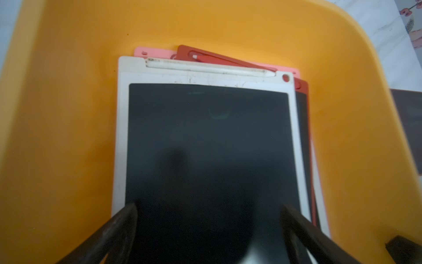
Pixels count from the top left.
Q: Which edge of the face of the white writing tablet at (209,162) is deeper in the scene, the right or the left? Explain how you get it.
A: Normal (right, down, forward): x=0.27, y=-0.15, z=-0.95
Result: Right.
